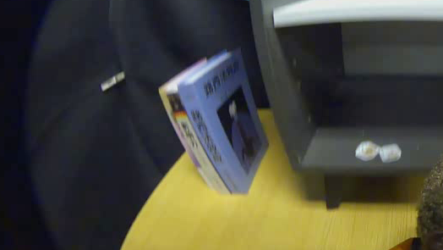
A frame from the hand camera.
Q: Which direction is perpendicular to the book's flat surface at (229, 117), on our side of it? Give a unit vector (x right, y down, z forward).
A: x=0.81, y=-0.06, z=-0.58
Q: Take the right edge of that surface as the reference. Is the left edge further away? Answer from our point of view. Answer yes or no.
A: no
